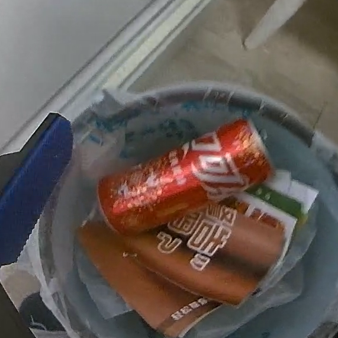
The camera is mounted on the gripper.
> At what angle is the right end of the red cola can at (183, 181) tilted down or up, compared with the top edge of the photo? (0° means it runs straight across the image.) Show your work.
Ends: right (263, 142); left (102, 214)
Result: 24 degrees up
